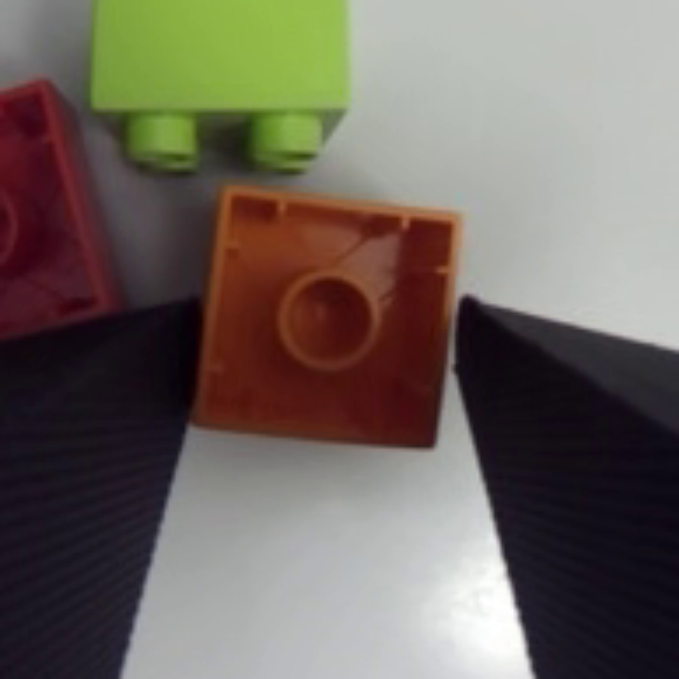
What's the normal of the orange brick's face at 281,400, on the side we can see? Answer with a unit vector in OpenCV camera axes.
x=0.04, y=0.01, z=-1.00

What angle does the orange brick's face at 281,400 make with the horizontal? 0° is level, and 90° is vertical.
7 degrees

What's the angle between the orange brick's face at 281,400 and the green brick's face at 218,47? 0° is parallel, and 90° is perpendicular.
7 degrees

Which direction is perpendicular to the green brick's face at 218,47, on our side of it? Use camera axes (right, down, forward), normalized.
x=0.12, y=0.09, z=-0.99

